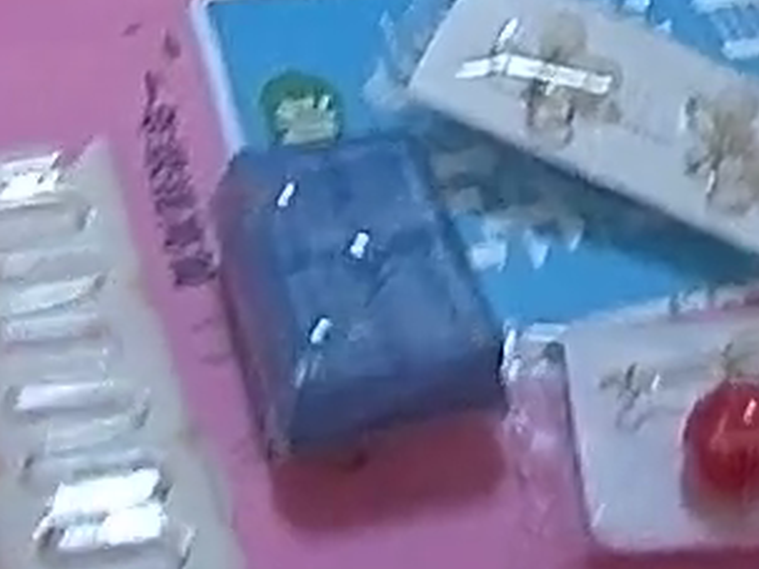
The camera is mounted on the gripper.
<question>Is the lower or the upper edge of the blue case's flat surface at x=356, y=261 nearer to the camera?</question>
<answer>The lower edge</answer>
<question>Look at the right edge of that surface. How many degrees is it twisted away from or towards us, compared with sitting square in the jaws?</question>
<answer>Away from us by 4°</answer>
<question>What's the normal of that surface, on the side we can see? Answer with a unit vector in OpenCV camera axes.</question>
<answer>(0.09, -0.57, -0.81)</answer>
